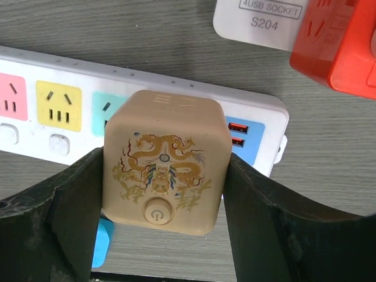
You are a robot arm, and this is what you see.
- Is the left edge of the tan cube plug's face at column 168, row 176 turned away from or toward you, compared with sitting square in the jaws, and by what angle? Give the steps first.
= Normal (right, down, forward): x=-0.03, y=0.27, z=-0.96
Line between the fingertips: x=1.00, y=0.00, z=0.06
Result: 5 deg away from me
